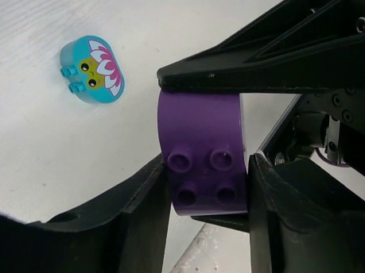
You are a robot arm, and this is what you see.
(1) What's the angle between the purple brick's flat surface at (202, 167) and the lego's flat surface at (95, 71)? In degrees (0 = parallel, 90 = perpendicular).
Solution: 49 degrees
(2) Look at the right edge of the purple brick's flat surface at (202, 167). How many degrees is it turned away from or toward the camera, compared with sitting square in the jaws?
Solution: 3 degrees toward the camera
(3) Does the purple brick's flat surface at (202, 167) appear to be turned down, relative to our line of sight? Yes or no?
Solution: yes
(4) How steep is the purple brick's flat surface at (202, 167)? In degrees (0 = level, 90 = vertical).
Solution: 50 degrees
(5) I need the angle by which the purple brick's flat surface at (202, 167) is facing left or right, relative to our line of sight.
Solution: 7 degrees left
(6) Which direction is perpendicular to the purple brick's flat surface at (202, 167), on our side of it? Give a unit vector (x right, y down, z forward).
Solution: (-0.17, 0.41, -0.90)
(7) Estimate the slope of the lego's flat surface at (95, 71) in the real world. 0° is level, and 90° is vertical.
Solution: 1 degree
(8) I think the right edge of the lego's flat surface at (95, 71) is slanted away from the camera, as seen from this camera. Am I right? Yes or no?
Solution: yes
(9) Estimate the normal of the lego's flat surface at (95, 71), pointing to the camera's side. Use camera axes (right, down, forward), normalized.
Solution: (0.60, 0.10, -0.79)
